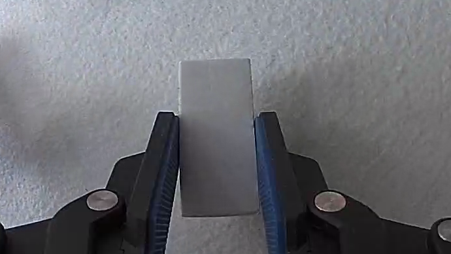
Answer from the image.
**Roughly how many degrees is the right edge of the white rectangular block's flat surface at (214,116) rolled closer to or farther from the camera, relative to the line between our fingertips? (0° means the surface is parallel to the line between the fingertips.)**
1 degree closer to the camera.

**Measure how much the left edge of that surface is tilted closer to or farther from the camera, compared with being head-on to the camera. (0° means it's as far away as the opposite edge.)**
1 degree farther from the camera.

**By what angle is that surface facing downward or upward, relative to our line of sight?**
17 degrees upward.

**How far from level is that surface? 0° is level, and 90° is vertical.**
17 degrees.

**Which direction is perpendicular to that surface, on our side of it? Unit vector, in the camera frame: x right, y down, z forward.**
x=0.00, y=-0.27, z=-0.96

